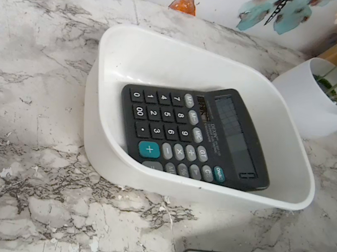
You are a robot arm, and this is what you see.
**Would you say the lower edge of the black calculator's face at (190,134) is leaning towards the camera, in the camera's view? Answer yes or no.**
yes

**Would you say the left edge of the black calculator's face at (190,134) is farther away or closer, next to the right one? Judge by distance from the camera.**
closer

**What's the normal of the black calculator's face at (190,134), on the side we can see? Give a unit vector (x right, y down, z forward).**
(0.48, -0.43, -0.77)

